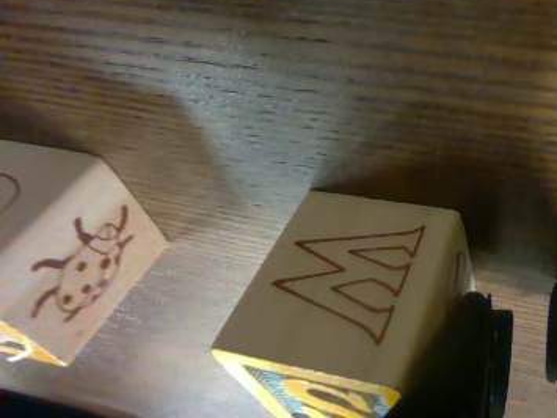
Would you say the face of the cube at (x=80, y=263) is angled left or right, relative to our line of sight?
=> Right.
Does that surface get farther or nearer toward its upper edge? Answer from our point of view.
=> Nearer.
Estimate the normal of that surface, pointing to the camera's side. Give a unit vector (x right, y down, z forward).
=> (0.83, 0.15, -0.54)
